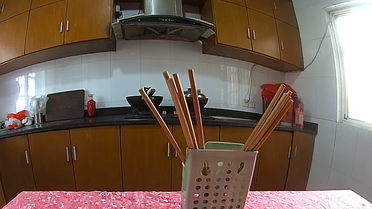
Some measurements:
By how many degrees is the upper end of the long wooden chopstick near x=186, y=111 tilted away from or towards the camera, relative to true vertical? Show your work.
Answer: Ends: upper x=174, y=73; lower x=196, y=149
Axis, lower to upper (right, down, forward): [-0.25, -0.89, -0.39]
Up: [0.04, -1.00, 0.02]
Result: Towards the camera by 25 degrees.
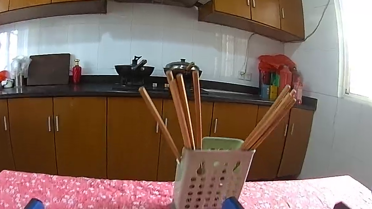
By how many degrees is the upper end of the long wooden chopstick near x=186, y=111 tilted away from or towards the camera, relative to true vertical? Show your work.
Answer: Ends: upper x=178, y=74; lower x=193, y=149
Axis, lower to upper (right, down, forward): [-0.17, -0.84, -0.52]
Up: [0.10, -0.99, -0.12]
Result: Towards the camera by 25 degrees.
